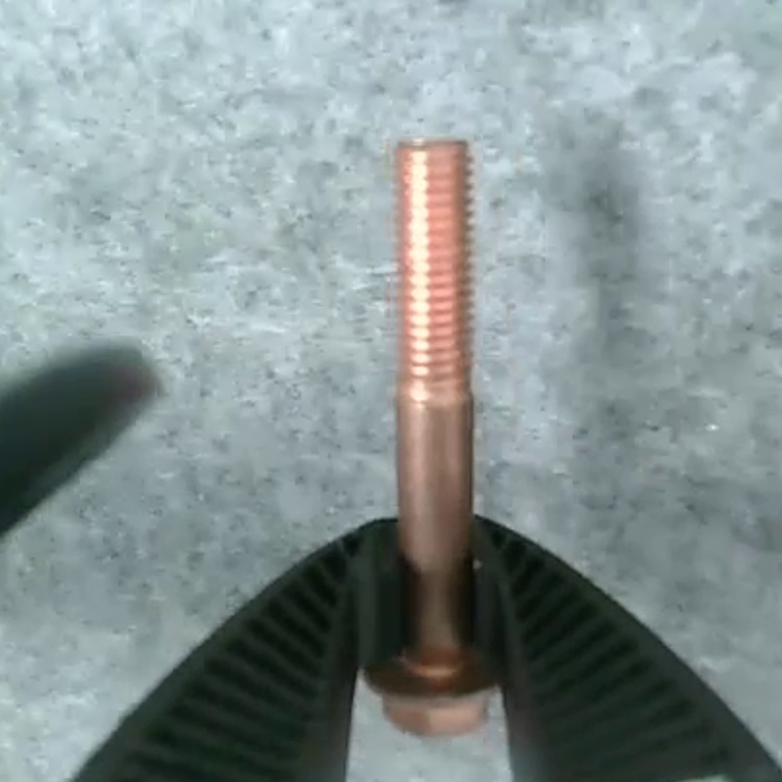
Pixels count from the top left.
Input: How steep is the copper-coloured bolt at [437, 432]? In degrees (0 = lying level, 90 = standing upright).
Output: 11°.
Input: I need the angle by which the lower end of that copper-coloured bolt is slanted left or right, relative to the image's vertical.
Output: 0°.
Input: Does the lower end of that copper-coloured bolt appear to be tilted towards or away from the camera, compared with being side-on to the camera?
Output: Away from the camera.
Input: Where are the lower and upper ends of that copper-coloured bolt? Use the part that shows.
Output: [439, 734] and [434, 140]
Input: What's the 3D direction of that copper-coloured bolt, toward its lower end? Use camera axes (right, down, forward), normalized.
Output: (0.02, 0.96, 0.26)
